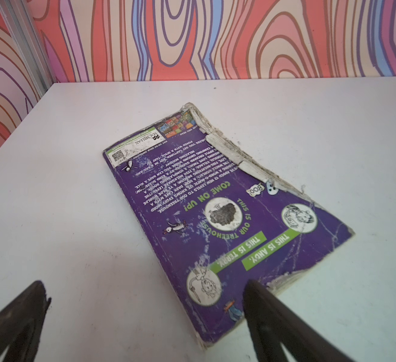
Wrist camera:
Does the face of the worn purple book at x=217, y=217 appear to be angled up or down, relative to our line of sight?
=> up
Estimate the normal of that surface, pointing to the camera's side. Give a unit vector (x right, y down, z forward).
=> (0.07, -0.60, -0.80)
